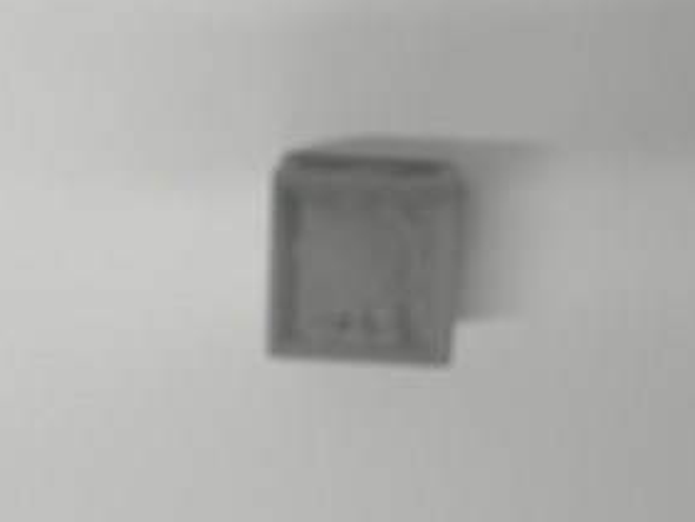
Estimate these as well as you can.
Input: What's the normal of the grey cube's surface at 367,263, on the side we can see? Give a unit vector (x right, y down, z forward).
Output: [-0.01, 0.16, -0.99]
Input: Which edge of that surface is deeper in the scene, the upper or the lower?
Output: lower
